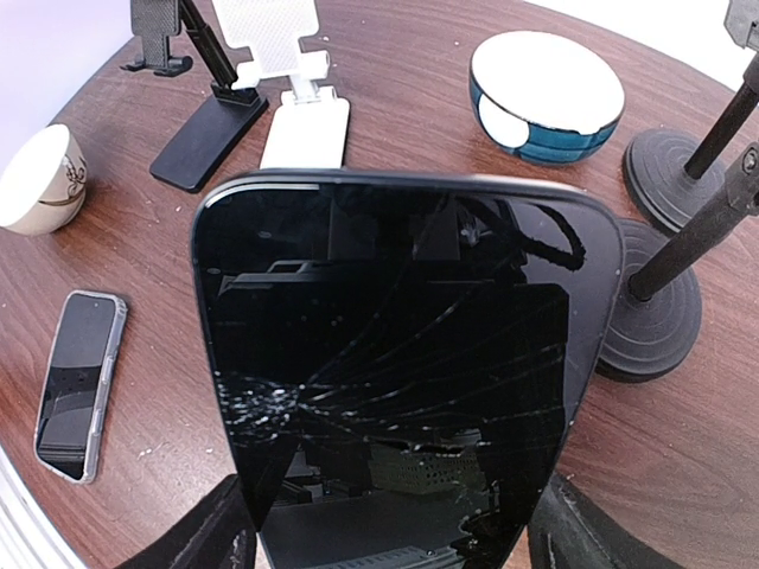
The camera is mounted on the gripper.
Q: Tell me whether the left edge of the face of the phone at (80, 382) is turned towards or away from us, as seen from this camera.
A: away
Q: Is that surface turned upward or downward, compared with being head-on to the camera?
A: up
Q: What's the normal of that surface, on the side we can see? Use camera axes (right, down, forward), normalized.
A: x=-0.11, y=-0.36, z=-0.93
